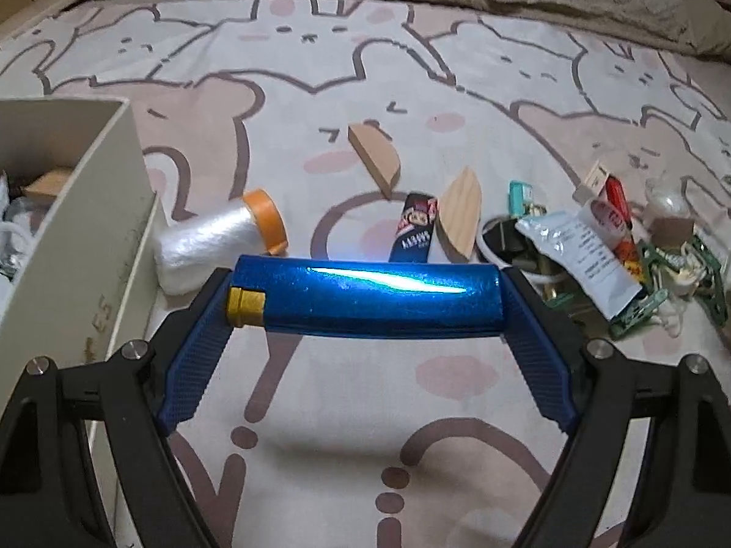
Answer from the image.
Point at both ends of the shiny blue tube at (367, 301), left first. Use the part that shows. (231, 291) and (503, 299)
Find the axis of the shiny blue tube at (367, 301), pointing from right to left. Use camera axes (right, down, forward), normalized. (-1.00, -0.03, -0.02)
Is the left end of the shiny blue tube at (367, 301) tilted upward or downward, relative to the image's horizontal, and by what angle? Upward by 2°
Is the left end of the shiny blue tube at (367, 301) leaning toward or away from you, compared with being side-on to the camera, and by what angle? Toward me by 2°
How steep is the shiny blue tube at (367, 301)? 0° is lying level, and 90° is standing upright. 2°
